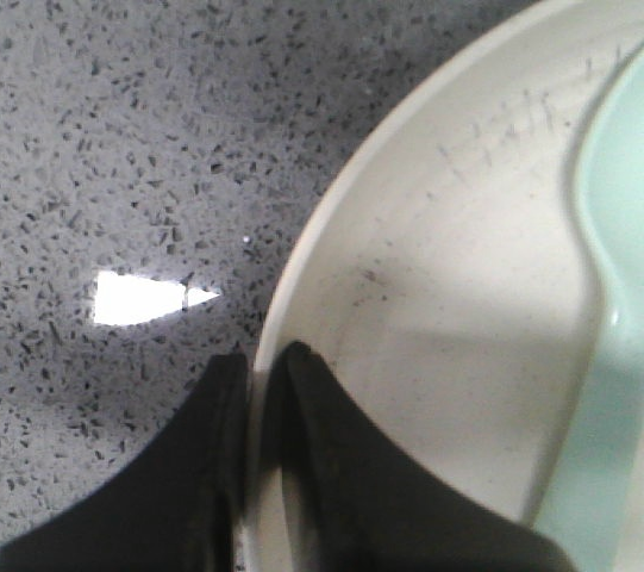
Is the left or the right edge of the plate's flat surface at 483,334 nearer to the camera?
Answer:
left
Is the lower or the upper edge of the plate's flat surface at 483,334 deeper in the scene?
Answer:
lower
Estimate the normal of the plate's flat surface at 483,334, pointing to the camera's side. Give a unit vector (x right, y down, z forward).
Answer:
(0.07, 0.20, -0.98)
